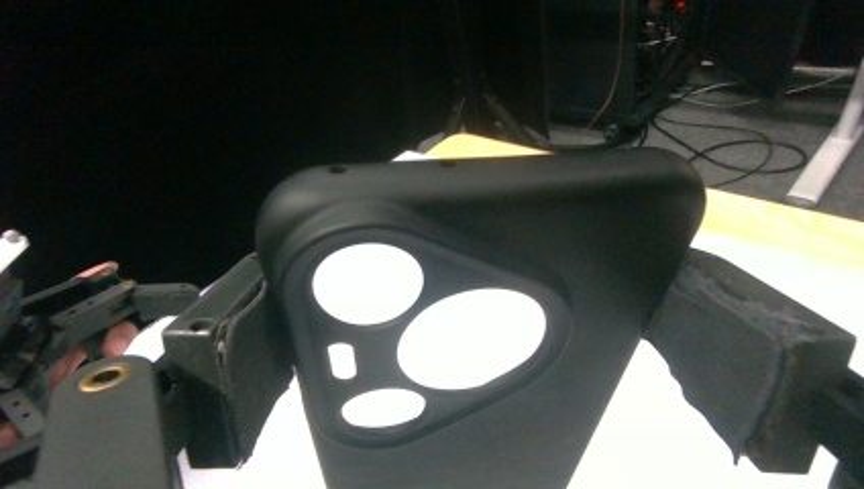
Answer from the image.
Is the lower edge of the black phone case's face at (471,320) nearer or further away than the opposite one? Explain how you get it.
Normal (right, down, forward): [0.14, 0.50, -0.86]
Result: Further away

